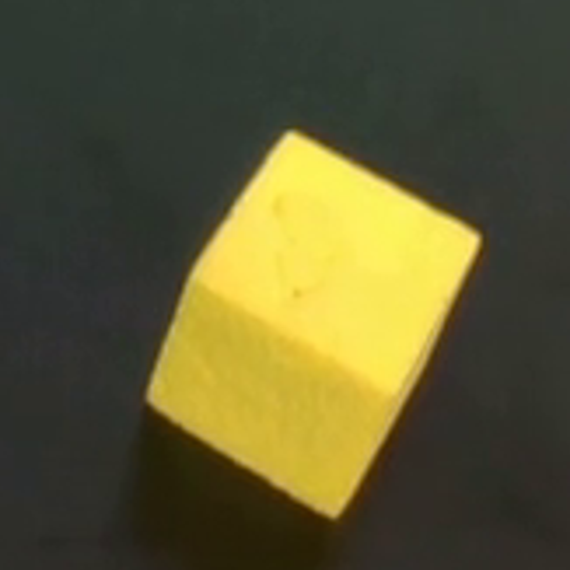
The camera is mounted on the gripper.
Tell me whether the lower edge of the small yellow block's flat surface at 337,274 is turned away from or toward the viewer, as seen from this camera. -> Toward the viewer
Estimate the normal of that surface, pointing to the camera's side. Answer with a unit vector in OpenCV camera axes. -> [0.27, -0.57, -0.77]
